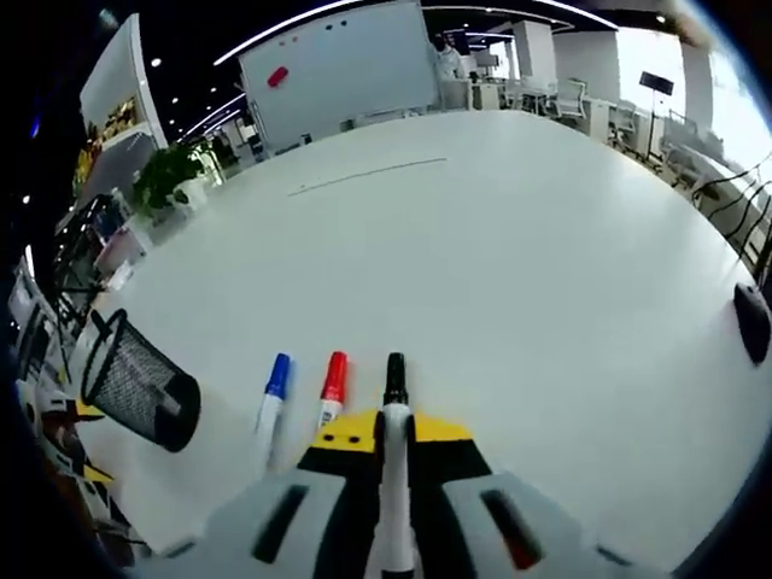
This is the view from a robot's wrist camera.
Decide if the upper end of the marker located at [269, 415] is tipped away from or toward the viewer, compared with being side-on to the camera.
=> Away
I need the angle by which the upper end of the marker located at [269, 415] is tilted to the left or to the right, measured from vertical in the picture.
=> Right by 12°
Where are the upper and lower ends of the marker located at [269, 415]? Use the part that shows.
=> [284, 354] and [258, 476]
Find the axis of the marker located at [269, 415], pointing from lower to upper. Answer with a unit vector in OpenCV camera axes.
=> (0.05, -0.72, 0.69)
